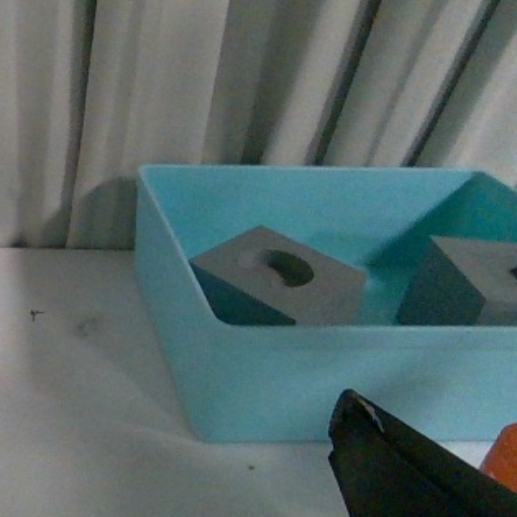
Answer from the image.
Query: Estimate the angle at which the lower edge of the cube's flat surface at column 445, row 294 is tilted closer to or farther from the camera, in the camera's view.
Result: 5° closer to the camera.
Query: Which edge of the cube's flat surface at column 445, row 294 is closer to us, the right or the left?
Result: The right edge.
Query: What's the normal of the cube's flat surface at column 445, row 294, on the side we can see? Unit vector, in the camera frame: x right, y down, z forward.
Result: x=-0.93, y=-0.06, z=-0.37
